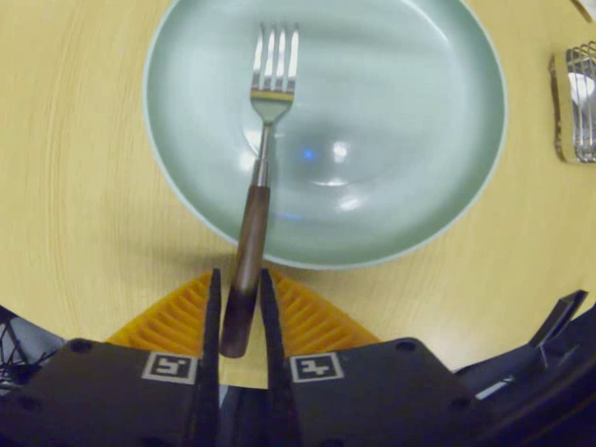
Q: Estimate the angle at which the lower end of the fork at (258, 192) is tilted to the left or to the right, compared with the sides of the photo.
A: 8 deg left
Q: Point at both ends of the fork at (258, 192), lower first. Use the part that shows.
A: (232, 357) and (281, 24)
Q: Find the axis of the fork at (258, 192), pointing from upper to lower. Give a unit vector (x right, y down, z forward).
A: x=-0.11, y=0.99, z=0.02
